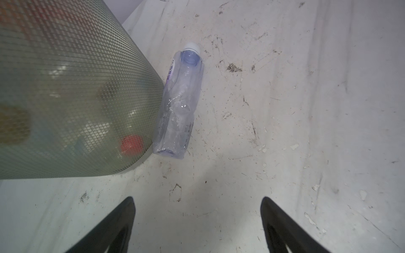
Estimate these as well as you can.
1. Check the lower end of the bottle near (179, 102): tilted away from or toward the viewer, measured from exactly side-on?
Toward the viewer
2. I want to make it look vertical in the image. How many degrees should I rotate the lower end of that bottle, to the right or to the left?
Turn it to the right by 14°
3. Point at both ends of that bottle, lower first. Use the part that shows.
(166, 156) and (193, 43)
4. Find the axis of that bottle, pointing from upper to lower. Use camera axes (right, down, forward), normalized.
x=-0.18, y=0.94, z=-0.30
